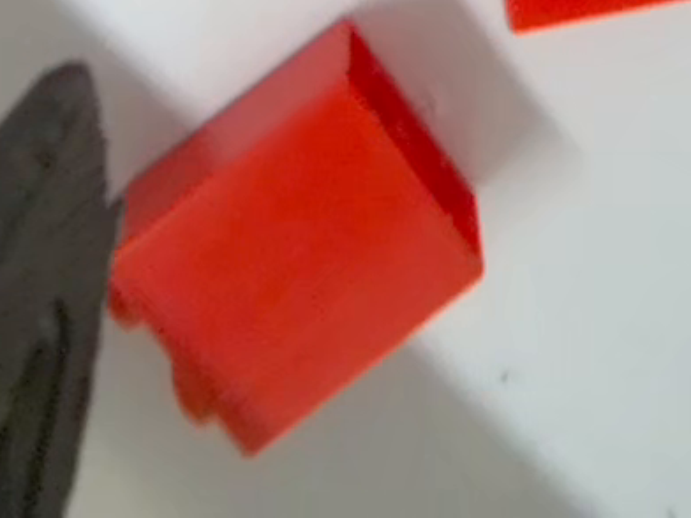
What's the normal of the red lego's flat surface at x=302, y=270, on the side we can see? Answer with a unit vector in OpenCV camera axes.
[-0.02, 0.59, -0.81]
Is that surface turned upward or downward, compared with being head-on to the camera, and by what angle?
36° down
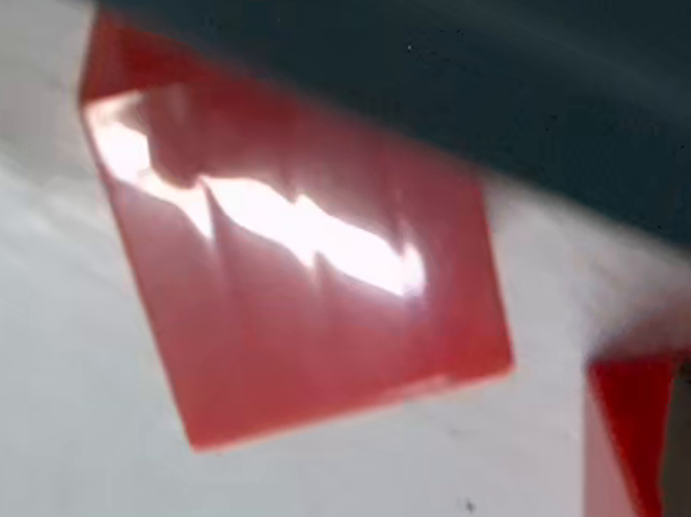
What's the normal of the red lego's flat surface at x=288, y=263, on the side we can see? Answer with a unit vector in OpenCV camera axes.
[0.12, 0.63, -0.77]
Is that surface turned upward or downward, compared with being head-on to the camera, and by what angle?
40° down
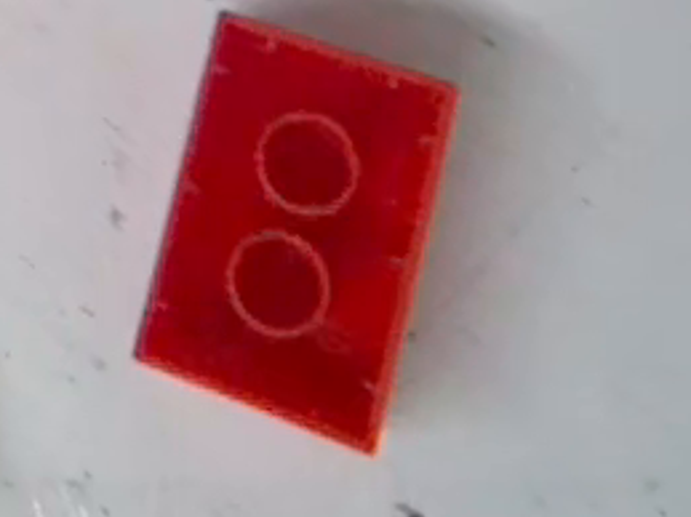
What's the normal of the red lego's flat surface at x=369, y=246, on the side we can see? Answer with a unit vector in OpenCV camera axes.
[0.13, 0.06, -0.99]
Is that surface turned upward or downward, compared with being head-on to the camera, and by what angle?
3° down
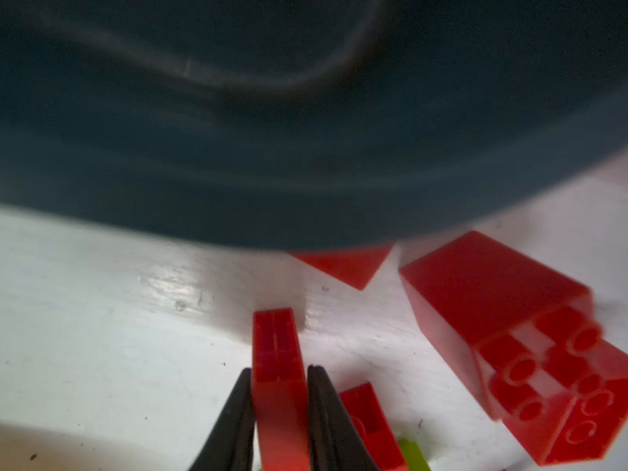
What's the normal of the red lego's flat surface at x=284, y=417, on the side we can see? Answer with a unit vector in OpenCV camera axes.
[0.17, 0.22, -0.96]
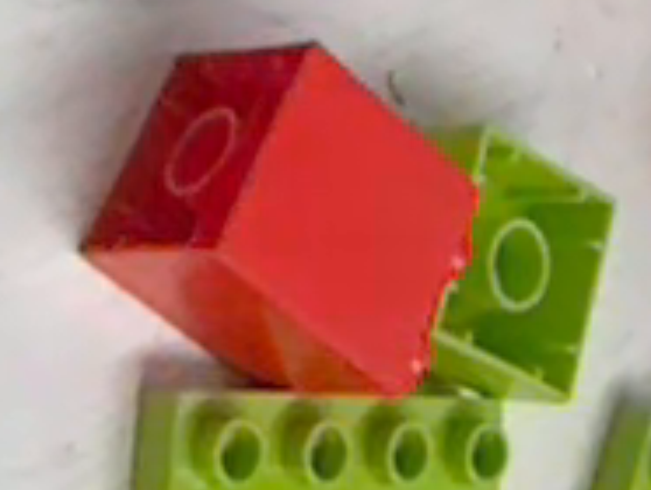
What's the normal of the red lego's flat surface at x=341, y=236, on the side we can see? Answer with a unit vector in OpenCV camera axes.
[0.67, 0.03, -0.74]
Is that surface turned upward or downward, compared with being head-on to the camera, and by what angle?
2° down
